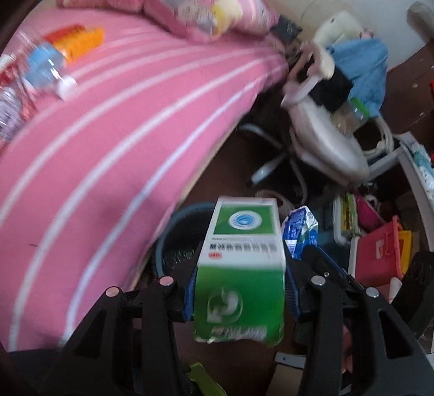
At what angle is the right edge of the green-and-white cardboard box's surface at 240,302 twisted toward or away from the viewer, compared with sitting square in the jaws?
2° away
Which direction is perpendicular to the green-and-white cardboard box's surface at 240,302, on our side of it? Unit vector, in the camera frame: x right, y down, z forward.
(-0.07, -0.42, -0.91)
